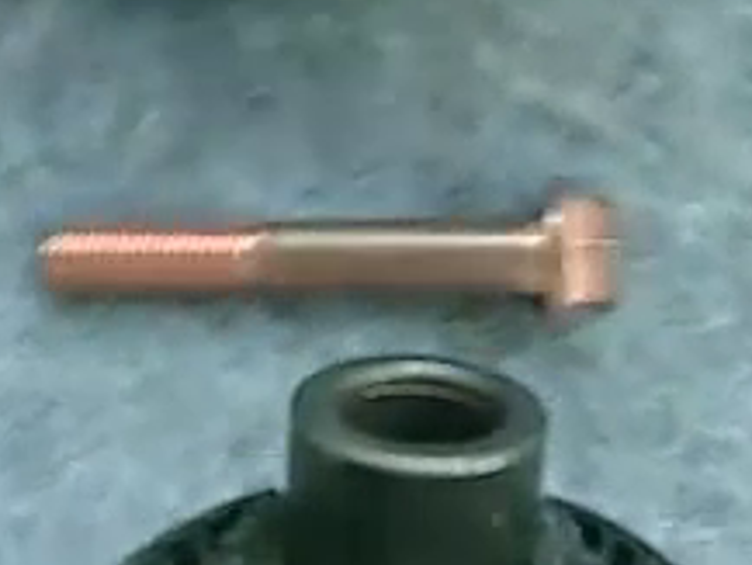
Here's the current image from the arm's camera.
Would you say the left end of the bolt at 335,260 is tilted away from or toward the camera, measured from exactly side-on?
away
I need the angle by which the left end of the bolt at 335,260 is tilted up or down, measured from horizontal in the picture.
down by 1°
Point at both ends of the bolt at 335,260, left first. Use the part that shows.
39,263 and 618,257
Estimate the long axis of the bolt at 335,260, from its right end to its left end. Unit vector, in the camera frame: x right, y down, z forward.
(-0.99, 0.01, 0.15)
